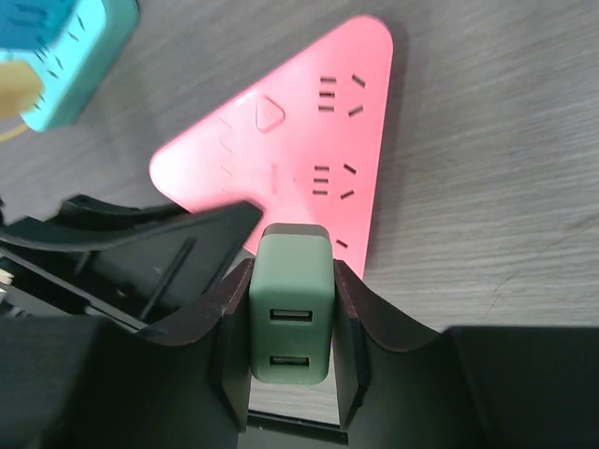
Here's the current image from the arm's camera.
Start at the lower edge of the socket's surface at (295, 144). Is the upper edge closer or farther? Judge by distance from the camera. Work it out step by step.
Normal (right, down, forward): (0.02, 0.38, -0.92)
Result: closer
